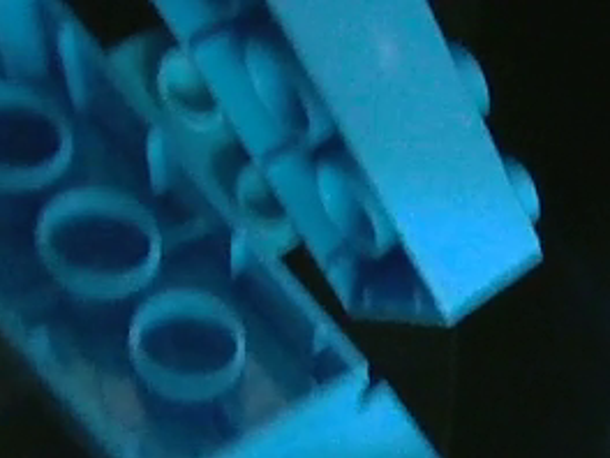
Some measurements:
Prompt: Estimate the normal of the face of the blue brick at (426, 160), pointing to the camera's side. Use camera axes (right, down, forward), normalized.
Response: x=0.33, y=-0.04, z=-0.94

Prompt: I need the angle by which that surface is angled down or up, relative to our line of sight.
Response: 6 degrees up

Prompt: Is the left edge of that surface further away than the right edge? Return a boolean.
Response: false

